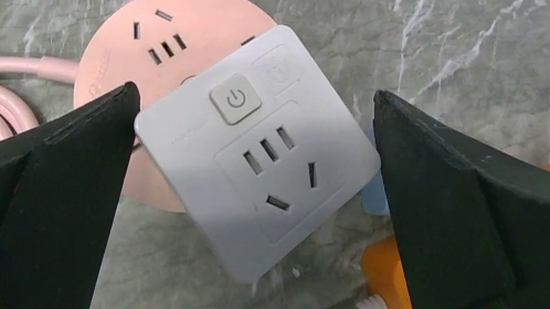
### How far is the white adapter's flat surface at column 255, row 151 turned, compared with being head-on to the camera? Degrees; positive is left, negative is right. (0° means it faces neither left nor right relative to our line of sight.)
-11

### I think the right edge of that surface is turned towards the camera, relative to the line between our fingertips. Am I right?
No.

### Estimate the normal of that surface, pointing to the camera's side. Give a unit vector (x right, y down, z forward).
(0.23, -0.01, -0.97)

